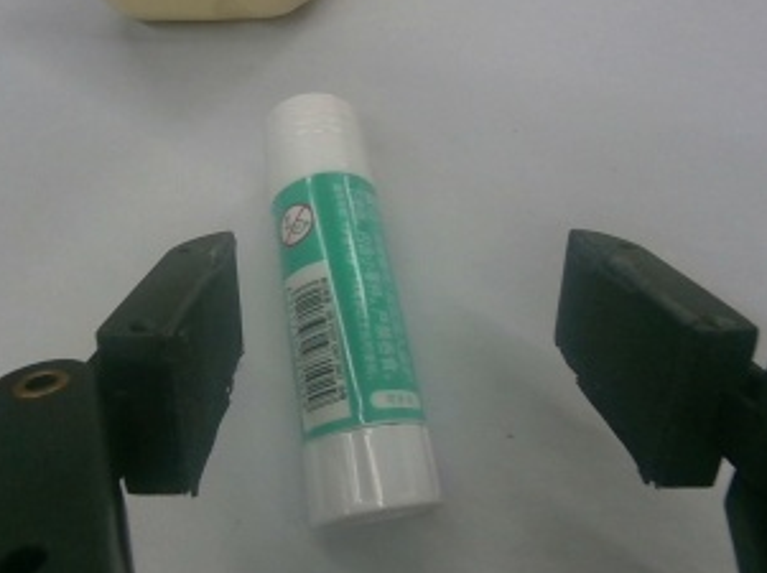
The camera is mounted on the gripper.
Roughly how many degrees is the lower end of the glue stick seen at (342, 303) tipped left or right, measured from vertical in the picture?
Right by 9 degrees.
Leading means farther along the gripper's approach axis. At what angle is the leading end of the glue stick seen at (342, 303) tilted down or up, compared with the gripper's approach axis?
Up by 46 degrees.
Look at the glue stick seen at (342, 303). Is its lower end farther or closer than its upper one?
Closer.
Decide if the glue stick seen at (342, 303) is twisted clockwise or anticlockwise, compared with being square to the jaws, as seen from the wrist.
Anticlockwise.
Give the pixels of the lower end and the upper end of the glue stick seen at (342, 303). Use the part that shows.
(377, 519) and (309, 93)
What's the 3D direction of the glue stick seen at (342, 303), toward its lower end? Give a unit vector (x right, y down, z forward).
(0.17, 0.89, -0.41)
